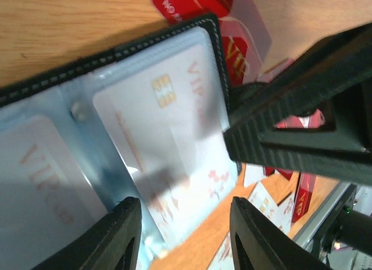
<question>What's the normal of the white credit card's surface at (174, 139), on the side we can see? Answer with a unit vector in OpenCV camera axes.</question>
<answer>(0.69, 0.22, -0.69)</answer>
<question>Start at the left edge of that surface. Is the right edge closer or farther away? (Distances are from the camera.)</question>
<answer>farther away</answer>
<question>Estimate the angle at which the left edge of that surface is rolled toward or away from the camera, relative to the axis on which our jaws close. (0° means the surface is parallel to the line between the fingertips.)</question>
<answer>44° toward the camera</answer>
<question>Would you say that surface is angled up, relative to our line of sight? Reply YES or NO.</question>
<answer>NO</answer>
